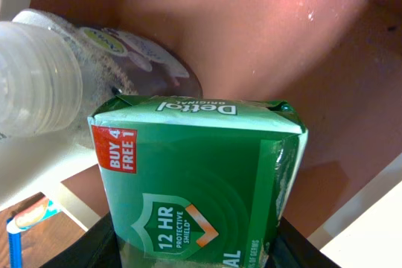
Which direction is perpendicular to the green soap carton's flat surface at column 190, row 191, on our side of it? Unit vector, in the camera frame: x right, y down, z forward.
[-0.07, 0.35, -0.93]

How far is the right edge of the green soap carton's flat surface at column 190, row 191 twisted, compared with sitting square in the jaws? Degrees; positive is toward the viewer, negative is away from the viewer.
5

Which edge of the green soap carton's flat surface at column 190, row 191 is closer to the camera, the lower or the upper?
Upper.

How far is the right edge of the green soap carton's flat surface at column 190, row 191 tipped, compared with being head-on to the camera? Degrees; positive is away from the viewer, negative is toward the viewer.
-7

